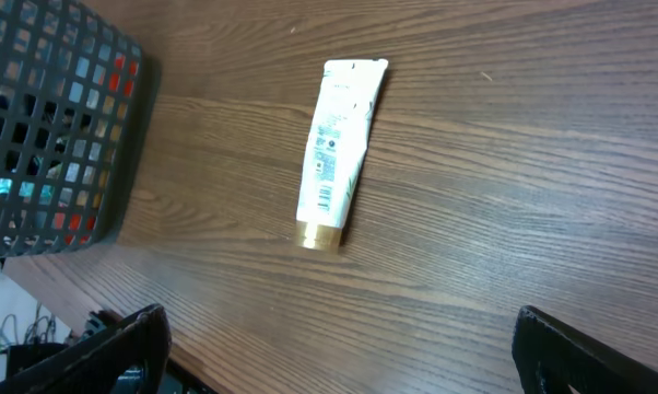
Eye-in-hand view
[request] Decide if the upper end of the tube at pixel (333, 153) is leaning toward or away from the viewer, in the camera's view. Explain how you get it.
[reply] Ends: upper (355, 52); lower (313, 249)
Axis, lower to upper (right, down, forward): [0.20, -0.97, 0.15]
Result: away
